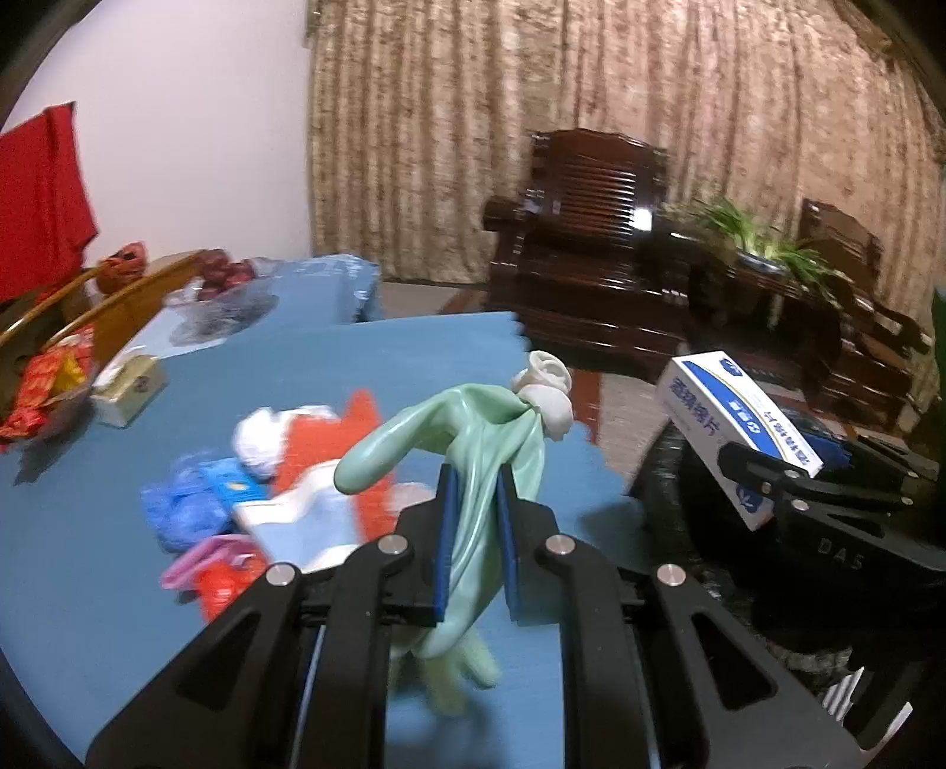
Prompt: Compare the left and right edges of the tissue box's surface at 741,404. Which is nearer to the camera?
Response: the left edge

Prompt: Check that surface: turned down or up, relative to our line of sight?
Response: up

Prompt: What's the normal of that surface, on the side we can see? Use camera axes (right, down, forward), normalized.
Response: [0.09, -0.74, -0.66]

